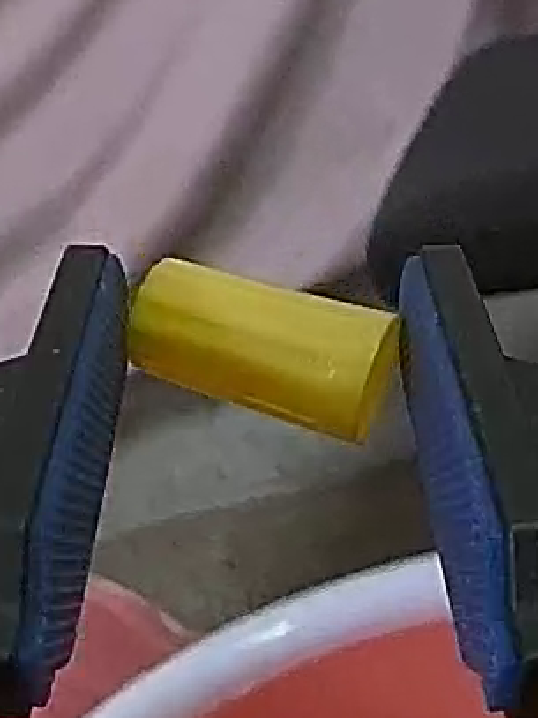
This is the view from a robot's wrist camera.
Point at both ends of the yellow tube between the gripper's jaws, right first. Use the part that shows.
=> (394, 394) and (129, 299)
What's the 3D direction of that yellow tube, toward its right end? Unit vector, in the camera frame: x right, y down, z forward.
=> x=0.89, y=0.33, z=-0.31
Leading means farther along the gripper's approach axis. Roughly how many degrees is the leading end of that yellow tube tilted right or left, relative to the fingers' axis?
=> 63 degrees left
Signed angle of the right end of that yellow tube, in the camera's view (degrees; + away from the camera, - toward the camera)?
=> -19
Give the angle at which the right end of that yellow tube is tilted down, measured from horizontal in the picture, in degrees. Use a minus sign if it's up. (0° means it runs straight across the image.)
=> 20
